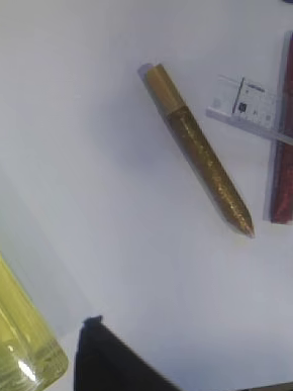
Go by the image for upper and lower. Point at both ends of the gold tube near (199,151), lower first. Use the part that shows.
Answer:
(250,237) and (151,68)
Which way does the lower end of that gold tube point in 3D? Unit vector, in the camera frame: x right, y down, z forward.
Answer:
(0.49, 0.86, 0.15)
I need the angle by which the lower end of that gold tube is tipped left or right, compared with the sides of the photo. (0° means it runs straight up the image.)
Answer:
30° right
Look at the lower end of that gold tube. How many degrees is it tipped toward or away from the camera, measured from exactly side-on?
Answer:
7° away from the camera
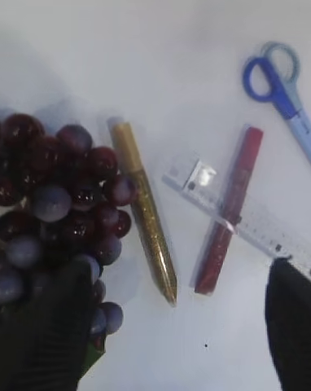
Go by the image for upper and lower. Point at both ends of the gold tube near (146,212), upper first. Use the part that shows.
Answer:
(121,122) and (172,305)
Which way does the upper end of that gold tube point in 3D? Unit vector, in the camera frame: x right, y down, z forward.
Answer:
(-0.26, -0.94, -0.21)
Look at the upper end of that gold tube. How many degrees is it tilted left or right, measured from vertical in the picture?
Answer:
16° left
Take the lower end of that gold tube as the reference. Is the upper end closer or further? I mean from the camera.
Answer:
Closer
